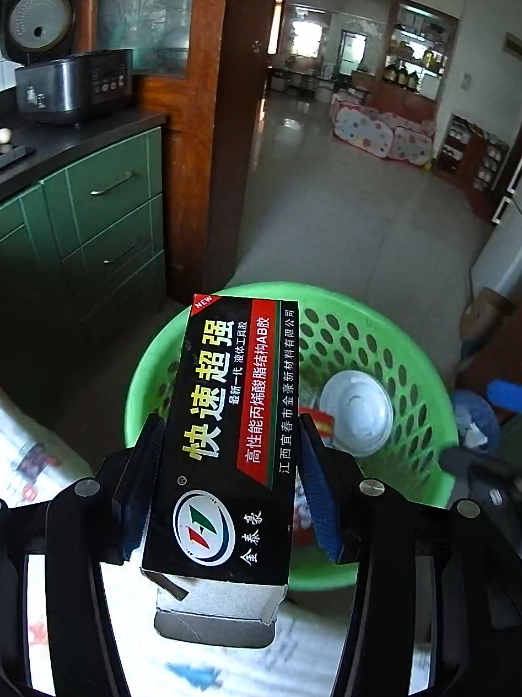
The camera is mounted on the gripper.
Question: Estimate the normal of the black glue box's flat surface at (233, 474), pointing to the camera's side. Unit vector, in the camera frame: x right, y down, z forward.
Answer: x=0.08, y=-0.56, z=-0.82

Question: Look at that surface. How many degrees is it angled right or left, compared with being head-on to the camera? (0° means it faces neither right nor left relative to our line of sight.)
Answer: right by 1°

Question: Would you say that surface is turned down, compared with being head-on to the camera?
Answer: no

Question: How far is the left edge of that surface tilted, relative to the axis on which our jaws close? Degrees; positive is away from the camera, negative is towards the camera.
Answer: 0

